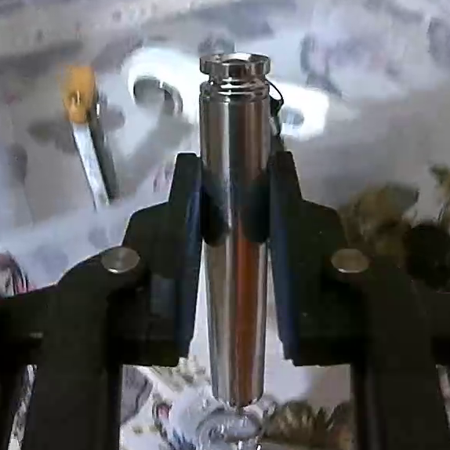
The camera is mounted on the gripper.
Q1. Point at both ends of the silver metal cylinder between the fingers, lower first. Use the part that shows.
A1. 237,407 and 234,53

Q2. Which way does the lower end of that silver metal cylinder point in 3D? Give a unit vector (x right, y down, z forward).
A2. (0.01, 0.95, 0.33)

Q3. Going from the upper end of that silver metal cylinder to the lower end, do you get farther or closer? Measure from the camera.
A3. Farther.

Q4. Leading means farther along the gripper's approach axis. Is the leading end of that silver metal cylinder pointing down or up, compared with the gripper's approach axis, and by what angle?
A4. Up by 73 degrees.

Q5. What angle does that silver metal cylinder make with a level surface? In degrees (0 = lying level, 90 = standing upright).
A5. 49 degrees.

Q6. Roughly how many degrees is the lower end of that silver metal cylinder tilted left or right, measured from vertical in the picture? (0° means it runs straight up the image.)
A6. Right by 1 degree.

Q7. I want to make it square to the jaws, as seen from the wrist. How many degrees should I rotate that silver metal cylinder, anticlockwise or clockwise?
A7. Turn it clockwise by 1 degree.

